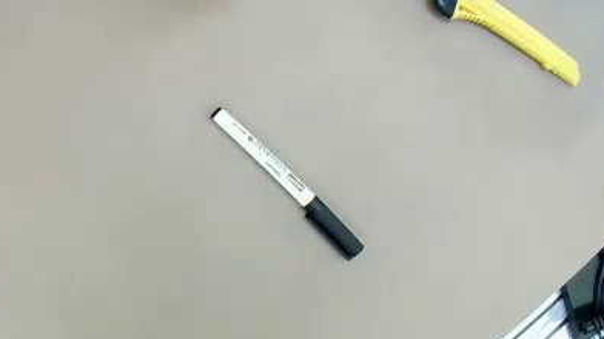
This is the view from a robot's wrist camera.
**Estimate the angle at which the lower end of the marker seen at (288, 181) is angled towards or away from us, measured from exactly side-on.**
5 degrees away

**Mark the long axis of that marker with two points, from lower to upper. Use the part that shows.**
(357, 255) and (216, 110)

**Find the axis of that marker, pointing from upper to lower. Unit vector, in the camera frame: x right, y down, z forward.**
(0.69, 0.72, 0.08)

